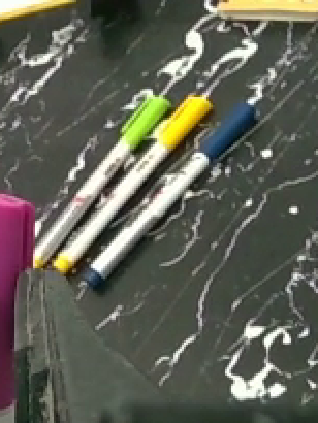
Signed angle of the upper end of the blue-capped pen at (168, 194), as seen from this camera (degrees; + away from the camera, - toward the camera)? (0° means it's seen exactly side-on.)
18

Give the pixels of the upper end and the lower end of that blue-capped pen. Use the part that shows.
(254, 105) and (85, 281)

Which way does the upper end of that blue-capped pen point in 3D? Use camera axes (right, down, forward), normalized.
[0.66, -0.70, 0.29]

